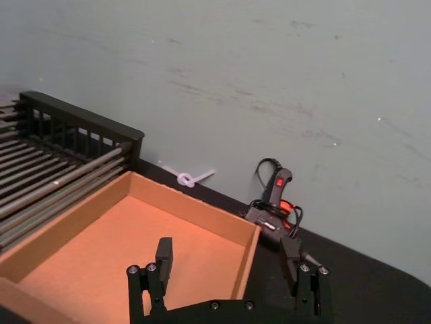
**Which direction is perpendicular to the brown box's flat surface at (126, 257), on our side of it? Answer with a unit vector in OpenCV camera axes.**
[0.25, -0.87, -0.43]

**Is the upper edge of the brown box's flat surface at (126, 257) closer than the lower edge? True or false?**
false

